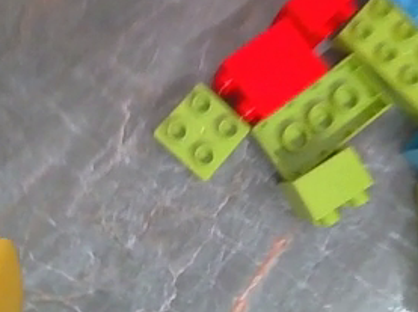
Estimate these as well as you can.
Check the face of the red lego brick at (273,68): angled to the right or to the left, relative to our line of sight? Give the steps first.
Normal (right, down, forward): x=0.10, y=-0.04, z=-0.99
Result: right
